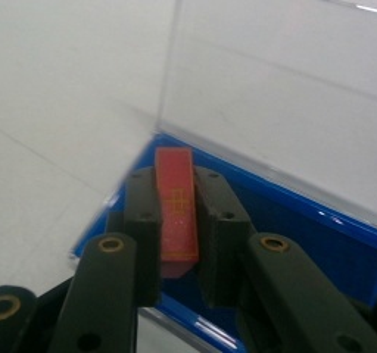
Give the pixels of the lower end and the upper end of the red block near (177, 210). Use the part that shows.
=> (182, 277) and (173, 147)
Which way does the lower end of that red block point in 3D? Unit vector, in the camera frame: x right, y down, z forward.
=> x=0.08, y=0.88, z=-0.48
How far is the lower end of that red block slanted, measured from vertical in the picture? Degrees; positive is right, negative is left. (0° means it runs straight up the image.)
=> 4
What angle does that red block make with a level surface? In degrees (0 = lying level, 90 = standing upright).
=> 1 degree
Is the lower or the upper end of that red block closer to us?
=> Lower
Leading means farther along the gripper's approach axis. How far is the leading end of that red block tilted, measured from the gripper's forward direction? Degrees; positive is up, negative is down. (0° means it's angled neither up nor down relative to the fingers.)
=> 43
